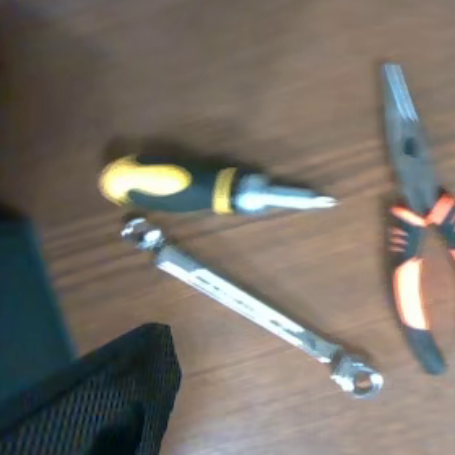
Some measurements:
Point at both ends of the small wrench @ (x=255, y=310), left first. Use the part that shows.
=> (x=121, y=227) and (x=381, y=386)
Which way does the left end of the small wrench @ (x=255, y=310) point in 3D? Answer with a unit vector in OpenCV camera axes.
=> x=-0.81, y=-0.53, z=0.27
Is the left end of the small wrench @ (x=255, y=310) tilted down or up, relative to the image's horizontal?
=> Up.
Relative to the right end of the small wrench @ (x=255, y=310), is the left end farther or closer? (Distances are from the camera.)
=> Farther.
